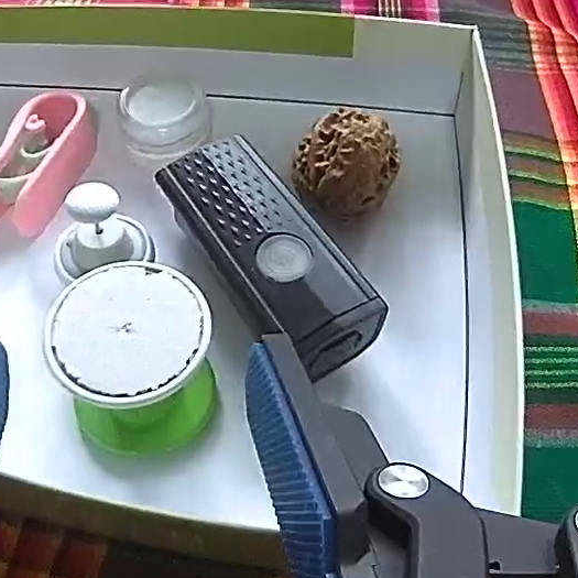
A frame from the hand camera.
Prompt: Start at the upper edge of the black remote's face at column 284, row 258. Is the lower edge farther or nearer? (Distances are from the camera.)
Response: nearer

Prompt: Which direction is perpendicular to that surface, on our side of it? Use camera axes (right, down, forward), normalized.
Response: (0.01, -0.54, -0.84)

